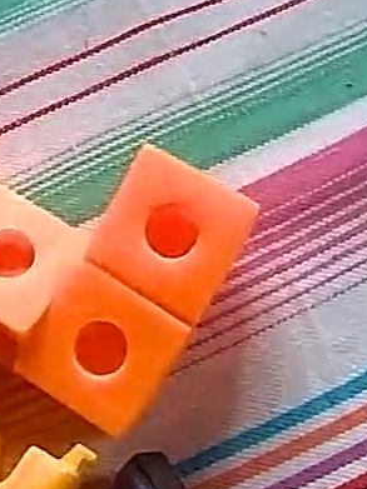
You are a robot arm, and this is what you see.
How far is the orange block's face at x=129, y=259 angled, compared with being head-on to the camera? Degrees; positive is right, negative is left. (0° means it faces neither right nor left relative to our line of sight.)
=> 0
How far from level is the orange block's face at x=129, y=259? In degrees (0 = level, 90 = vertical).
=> 7 degrees
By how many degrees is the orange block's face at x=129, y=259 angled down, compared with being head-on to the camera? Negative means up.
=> -9
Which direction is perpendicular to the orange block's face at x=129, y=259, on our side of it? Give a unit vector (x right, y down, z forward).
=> (0.06, -0.18, -0.98)
